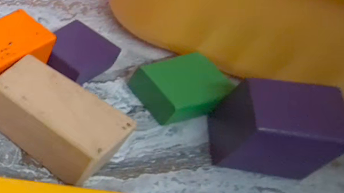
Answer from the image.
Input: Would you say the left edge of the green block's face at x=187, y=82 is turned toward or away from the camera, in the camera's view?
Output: Toward
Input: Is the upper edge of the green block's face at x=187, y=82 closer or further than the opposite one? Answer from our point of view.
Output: Further
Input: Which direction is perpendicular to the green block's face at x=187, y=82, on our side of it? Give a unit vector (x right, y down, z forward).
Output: x=0.39, y=-0.59, z=-0.71
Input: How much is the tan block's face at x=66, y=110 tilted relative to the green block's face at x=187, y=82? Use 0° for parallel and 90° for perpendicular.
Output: 1 degree
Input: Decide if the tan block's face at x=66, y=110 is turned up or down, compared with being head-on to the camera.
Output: Up
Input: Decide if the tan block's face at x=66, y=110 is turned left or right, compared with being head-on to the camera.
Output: Right
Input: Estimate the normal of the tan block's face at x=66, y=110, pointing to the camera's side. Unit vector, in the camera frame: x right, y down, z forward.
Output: x=0.38, y=-0.61, z=-0.70
